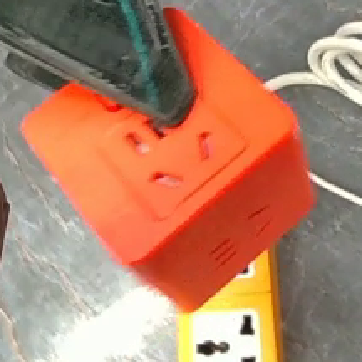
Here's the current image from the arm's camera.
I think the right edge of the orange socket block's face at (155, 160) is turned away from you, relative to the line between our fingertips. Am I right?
no
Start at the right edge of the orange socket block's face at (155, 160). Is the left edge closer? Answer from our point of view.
no
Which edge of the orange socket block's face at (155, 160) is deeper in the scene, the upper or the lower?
upper
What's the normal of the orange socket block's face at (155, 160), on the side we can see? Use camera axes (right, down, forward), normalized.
x=-0.26, y=-0.33, z=-0.91
